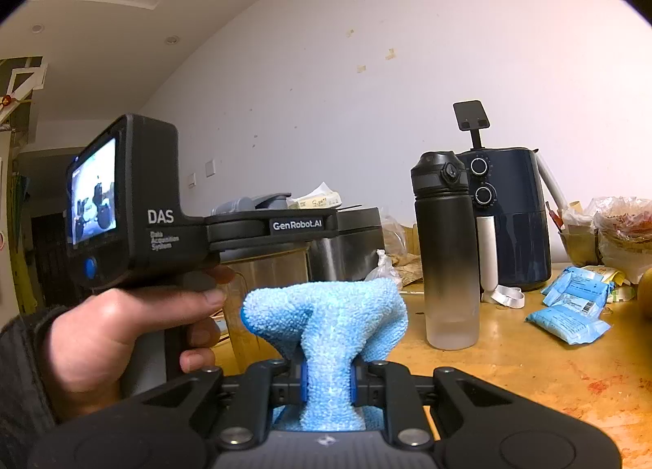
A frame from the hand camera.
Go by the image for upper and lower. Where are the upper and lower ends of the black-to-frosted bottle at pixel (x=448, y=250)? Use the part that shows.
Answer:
(x=436, y=151) and (x=452, y=349)
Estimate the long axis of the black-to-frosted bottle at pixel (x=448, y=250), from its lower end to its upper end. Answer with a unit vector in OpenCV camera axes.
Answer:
(-0.14, -0.99, -0.05)
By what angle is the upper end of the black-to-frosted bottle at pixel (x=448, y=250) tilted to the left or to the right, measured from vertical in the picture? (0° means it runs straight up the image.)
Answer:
5° to the left
